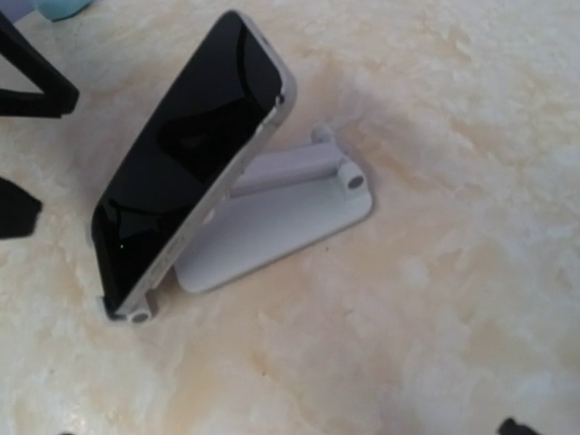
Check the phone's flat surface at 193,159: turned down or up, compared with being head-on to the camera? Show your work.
Normal (right, down, forward): (-0.68, -0.17, -0.71)
Result: up
